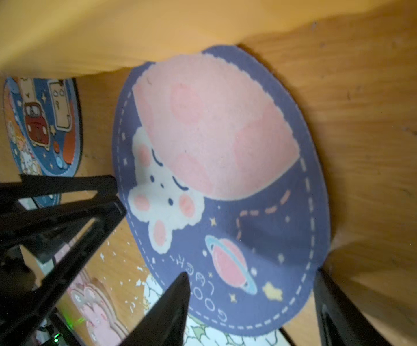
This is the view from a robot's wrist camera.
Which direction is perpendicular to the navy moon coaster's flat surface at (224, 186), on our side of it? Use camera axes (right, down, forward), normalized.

x=-0.64, y=0.23, z=-0.73

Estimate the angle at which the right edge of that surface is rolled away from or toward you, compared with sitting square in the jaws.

29 deg toward me

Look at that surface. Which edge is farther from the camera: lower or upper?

the lower edge

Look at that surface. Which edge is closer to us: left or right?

the right edge

